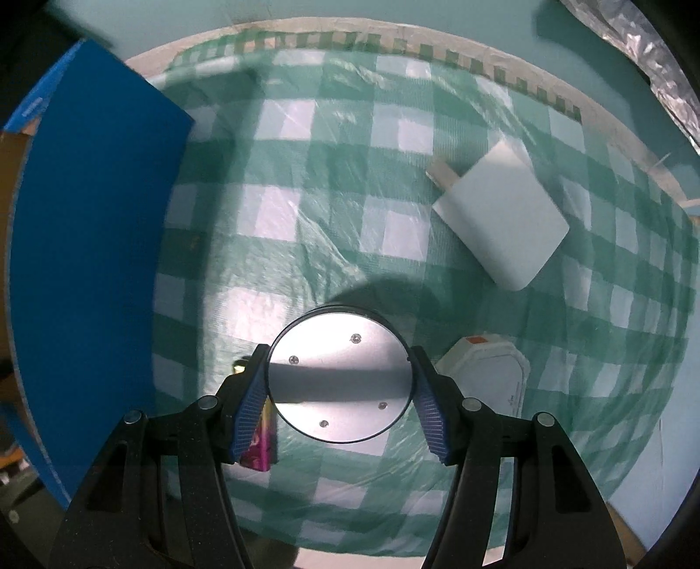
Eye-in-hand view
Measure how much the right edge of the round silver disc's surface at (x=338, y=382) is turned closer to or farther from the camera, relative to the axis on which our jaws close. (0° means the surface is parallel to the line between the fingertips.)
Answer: 2 deg closer
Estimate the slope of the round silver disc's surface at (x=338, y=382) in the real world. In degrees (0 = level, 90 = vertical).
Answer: 4 deg
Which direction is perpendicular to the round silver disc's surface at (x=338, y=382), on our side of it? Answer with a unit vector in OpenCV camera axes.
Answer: (0.01, 0.03, -1.00)
